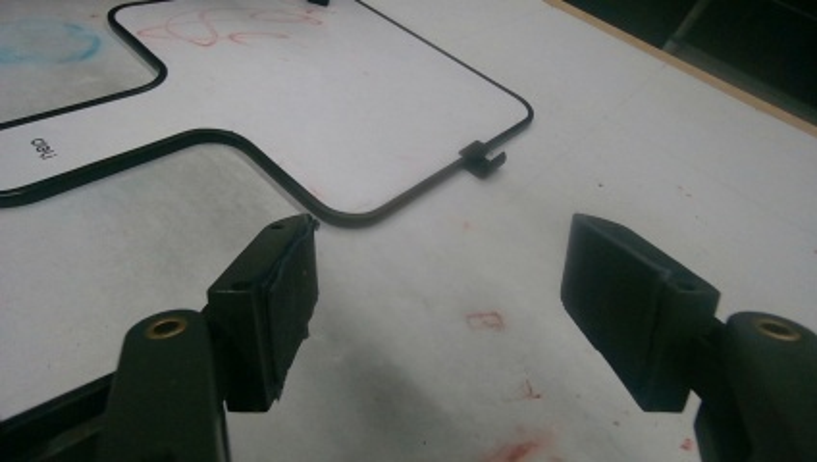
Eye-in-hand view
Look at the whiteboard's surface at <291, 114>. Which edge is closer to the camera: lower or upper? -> the lower edge
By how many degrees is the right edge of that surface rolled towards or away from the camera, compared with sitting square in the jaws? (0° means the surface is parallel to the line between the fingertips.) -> away from the camera by 12°
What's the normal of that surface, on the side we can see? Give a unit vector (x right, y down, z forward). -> [0.21, -0.65, -0.73]
